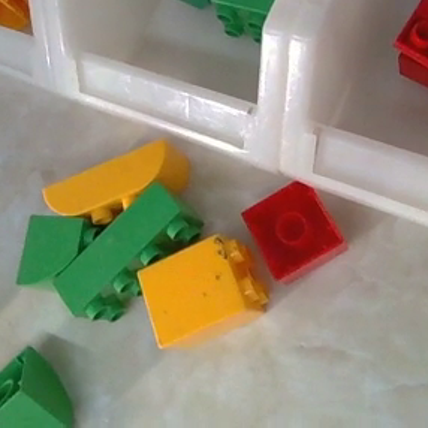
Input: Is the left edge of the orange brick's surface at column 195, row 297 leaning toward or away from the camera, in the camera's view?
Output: Away
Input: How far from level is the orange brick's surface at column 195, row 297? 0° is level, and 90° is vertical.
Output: 1 degree
